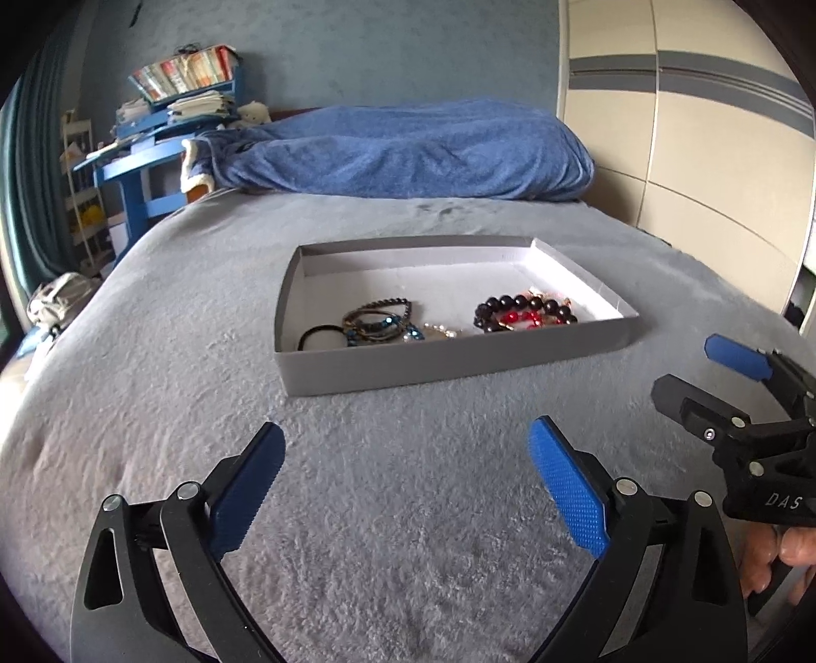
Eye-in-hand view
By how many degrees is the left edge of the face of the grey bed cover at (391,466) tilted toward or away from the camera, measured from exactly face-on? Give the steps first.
Normal (right, down, forward): [0.04, -0.82, -0.56]
Result: 0°
